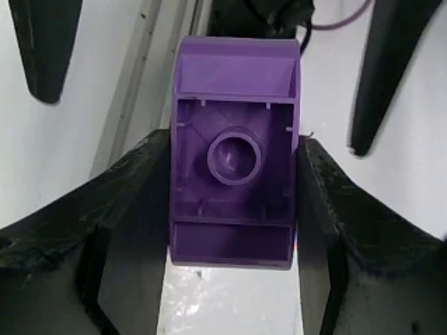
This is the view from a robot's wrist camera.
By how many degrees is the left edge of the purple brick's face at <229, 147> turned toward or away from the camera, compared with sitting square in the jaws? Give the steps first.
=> Normal (right, down, forward): [-0.04, 0.16, -0.99]
Line between the fingertips: [1.00, 0.01, -0.06]
Result: 1 degree toward
